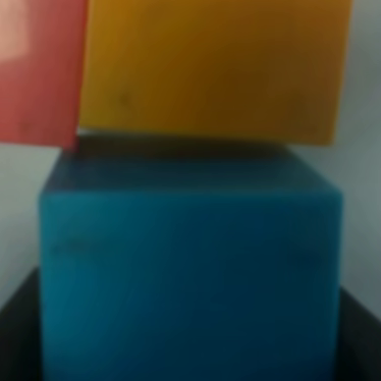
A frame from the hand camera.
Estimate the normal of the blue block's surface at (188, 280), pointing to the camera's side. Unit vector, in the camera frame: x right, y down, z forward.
x=0.13, y=0.26, z=-0.96

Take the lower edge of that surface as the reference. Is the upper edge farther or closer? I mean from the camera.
Closer.

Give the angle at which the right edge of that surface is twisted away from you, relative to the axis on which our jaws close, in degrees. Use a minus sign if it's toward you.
3

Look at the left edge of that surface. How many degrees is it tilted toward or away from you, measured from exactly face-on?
8° toward me.

